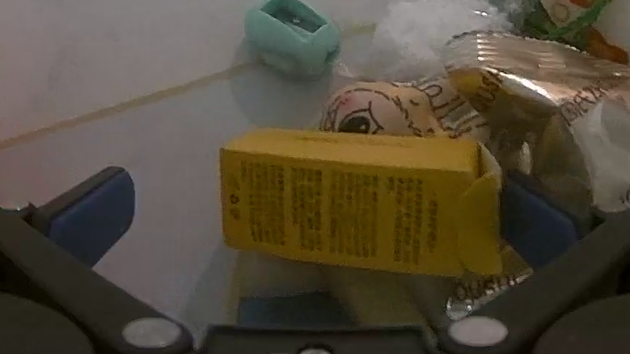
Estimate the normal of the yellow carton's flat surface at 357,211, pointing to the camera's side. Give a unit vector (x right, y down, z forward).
x=-0.34, y=0.25, z=-0.91
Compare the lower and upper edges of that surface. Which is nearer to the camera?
upper
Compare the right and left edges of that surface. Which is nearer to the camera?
right
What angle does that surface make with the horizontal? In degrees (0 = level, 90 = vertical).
45 deg
